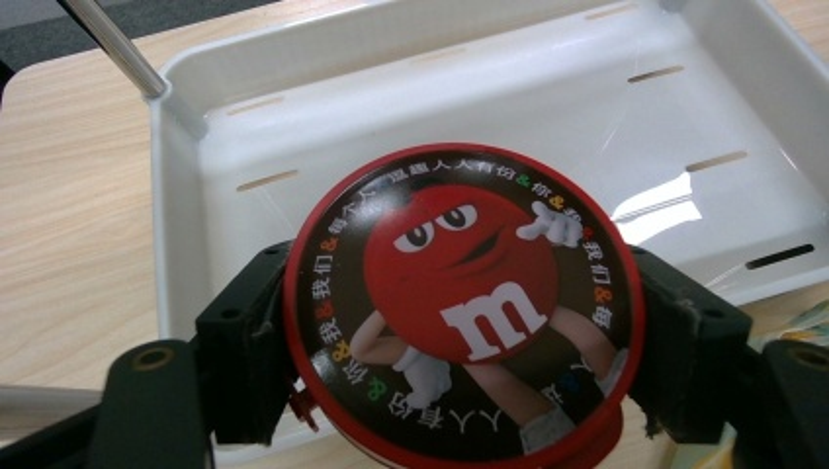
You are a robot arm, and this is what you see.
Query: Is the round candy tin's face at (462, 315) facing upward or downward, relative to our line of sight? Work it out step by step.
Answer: Normal (right, down, forward): [-0.01, -0.50, -0.87]
Result: Up.
